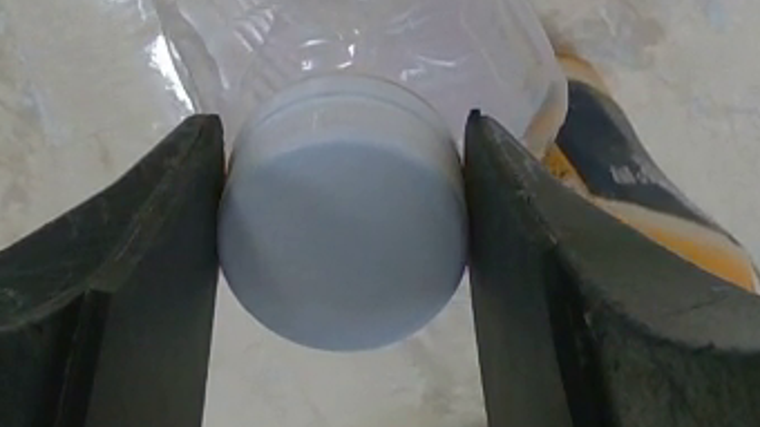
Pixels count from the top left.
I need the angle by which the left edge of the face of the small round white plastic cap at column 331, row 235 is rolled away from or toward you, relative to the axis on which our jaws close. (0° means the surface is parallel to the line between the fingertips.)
2° toward me.
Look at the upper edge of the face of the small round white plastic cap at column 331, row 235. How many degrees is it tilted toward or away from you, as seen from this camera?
28° toward me.
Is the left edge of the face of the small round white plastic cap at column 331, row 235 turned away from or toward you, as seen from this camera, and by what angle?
1° toward me.
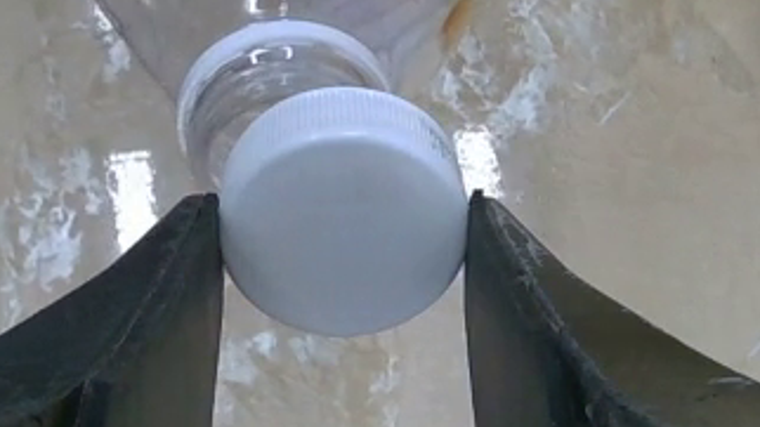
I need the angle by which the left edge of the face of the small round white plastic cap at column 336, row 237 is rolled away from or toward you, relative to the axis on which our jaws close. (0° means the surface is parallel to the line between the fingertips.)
3° toward me.
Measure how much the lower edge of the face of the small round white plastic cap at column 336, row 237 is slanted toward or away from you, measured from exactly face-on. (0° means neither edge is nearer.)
32° away from me.
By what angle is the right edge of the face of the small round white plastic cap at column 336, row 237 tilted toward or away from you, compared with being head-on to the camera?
3° away from me.
